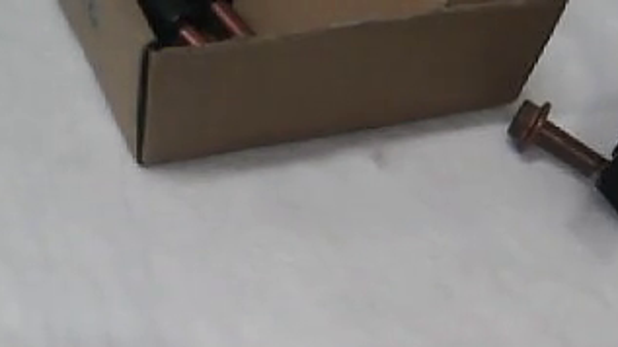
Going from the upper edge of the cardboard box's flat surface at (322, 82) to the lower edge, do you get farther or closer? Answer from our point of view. farther
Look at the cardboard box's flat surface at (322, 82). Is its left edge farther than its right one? no
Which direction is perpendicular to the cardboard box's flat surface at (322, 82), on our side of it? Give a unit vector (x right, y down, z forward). [0.40, 0.76, -0.52]
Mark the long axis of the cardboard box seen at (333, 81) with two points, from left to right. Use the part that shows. (86, 111) and (569, 52)
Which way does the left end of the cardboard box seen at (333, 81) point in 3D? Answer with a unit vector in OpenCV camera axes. [-0.89, 0.17, -0.43]
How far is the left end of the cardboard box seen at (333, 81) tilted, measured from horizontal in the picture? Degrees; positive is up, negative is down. -7
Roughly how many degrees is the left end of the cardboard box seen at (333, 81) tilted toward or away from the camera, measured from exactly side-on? toward the camera by 29°
